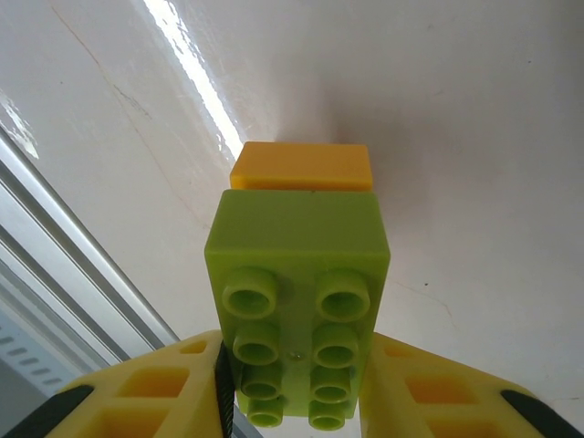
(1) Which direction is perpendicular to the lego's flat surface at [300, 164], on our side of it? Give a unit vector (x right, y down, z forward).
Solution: (0.01, -0.81, -0.59)
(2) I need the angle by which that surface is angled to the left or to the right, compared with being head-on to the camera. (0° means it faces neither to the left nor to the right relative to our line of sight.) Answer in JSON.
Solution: {"direction": "right", "degrees": 3}
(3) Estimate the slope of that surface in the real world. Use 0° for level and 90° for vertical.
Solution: 86°
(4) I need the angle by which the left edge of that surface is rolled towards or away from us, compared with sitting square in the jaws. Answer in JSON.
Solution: {"direction": "none", "degrees": 0}
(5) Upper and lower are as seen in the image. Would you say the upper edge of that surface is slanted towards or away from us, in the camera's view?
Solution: away
